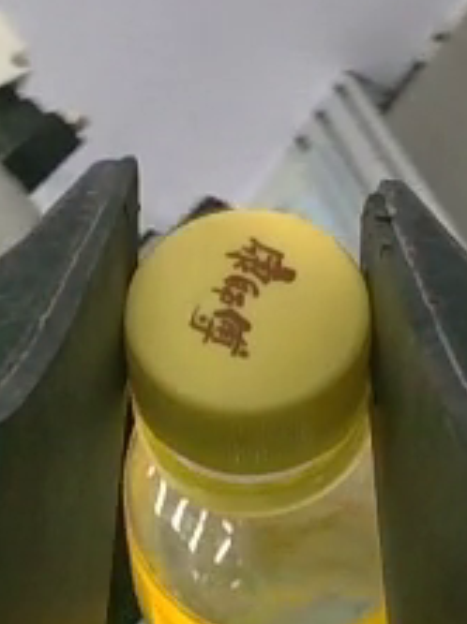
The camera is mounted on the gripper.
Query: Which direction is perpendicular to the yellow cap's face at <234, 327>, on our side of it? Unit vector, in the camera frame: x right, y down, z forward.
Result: x=-0.03, y=-0.45, z=-0.89
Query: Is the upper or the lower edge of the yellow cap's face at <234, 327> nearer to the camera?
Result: The lower edge
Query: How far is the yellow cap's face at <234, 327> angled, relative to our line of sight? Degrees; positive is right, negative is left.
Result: -2
